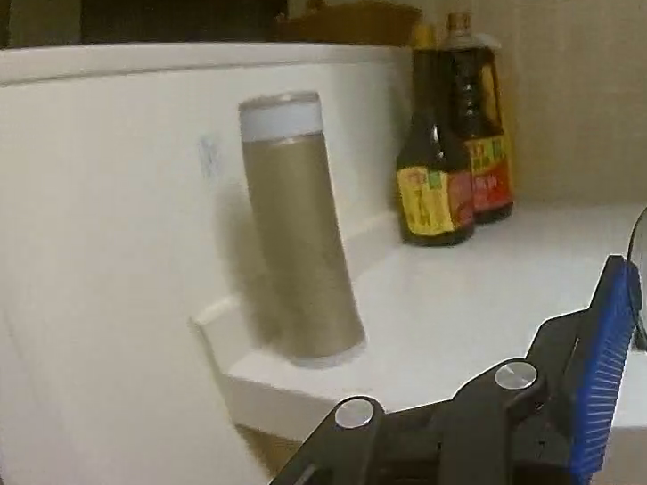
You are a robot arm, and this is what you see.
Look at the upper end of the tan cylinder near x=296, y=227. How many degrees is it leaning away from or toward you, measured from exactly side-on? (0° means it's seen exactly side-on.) toward me by 12 degrees
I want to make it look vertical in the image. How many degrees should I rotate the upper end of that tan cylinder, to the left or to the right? turn it to the right by 11 degrees
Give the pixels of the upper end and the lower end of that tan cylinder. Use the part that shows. x=277, y=93 and x=331, y=358
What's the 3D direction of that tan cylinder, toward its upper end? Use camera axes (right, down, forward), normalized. (-0.19, -0.95, -0.24)
